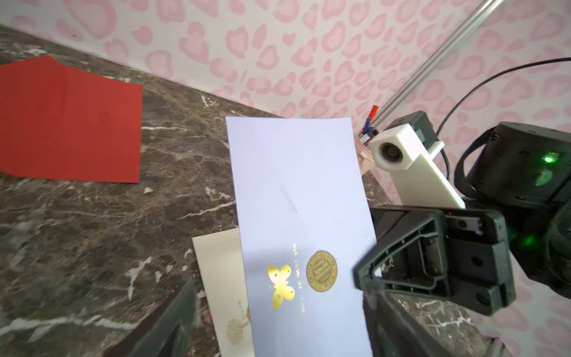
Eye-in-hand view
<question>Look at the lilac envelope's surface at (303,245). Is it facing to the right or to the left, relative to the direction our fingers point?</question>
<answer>right</answer>
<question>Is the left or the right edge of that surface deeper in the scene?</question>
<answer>the right edge</answer>
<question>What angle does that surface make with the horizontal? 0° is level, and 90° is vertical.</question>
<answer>31°</answer>
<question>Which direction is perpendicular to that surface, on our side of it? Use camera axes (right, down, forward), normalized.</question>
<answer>x=0.37, y=-0.20, z=-0.91</answer>
